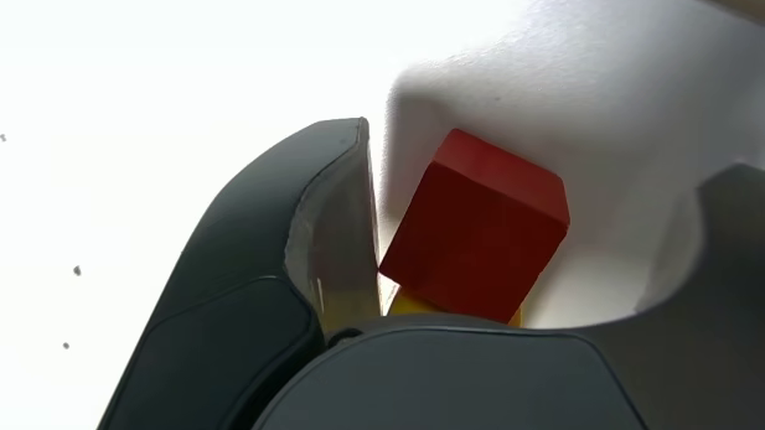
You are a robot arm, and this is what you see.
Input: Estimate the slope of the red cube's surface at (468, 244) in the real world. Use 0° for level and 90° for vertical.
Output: 7 degrees
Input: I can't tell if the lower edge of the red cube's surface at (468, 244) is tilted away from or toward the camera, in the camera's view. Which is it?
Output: Away
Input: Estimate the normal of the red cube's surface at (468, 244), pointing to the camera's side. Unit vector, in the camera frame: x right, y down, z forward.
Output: x=-0.24, y=0.29, z=-0.93
